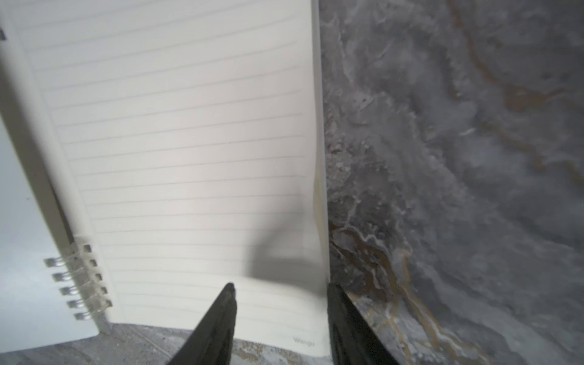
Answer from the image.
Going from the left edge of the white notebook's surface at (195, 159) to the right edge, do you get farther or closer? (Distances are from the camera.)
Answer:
Closer.
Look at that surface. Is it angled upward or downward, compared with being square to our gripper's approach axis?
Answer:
Up.
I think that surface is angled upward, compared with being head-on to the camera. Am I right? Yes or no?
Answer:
No.
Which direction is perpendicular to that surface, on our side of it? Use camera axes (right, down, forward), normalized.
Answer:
x=-0.11, y=0.29, z=-0.95
